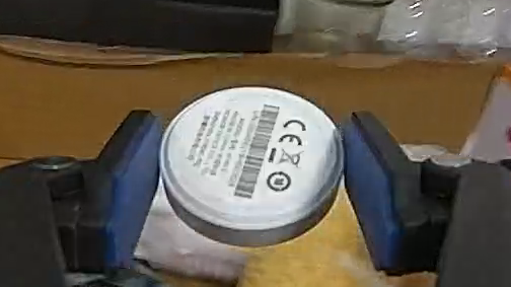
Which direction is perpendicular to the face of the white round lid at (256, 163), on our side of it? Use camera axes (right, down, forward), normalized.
x=-0.05, y=-0.61, z=-0.79
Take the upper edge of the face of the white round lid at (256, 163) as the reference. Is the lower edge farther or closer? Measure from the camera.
Closer
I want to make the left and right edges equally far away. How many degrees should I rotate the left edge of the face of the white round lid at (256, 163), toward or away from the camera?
Turn it toward the camera by 3°
